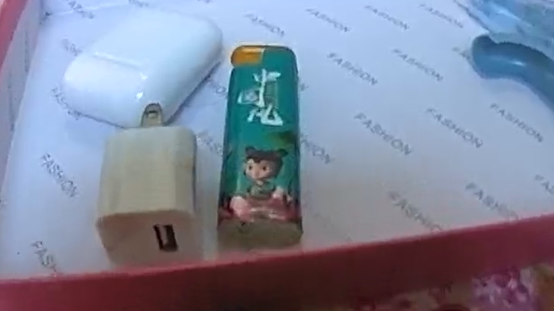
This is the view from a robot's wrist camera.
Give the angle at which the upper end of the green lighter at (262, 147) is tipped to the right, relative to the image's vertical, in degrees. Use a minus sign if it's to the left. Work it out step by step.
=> Ends: upper (266, 43); lower (258, 252)
Result: 2
